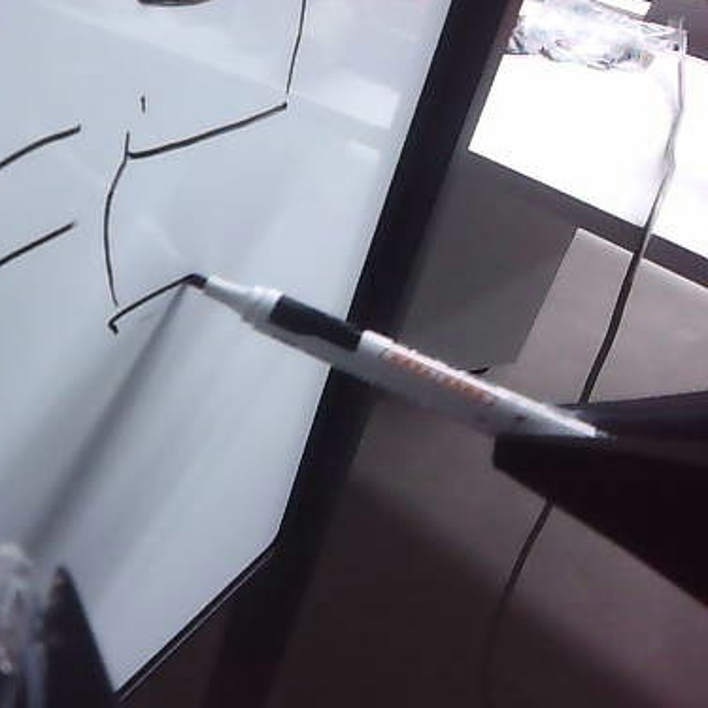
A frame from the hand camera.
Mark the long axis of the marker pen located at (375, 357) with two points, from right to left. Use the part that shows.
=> (593, 453) and (188, 275)
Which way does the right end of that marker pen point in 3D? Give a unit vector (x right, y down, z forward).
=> (0.91, 0.40, -0.10)
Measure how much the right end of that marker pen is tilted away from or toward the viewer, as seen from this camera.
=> Toward by 5 degrees
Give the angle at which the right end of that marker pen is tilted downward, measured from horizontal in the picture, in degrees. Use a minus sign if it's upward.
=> 24
